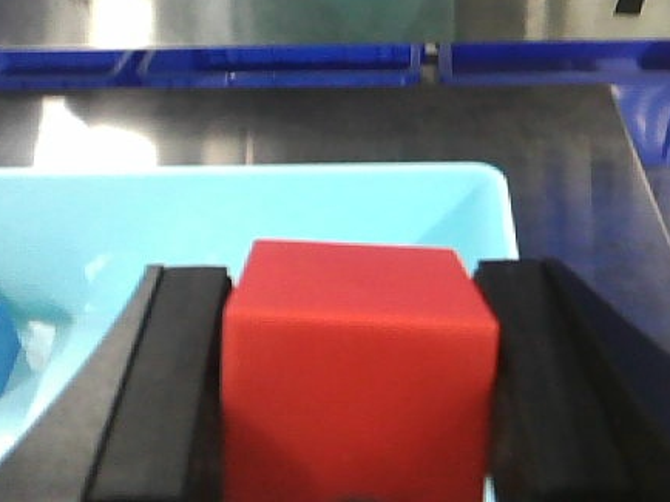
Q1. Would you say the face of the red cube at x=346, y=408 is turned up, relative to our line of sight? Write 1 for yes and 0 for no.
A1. 0

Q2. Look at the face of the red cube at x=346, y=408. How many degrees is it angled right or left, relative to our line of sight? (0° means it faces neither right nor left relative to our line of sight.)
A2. 5 deg right

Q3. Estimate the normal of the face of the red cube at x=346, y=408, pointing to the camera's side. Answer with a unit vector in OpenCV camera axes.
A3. x=0.05, y=0.41, z=-0.91

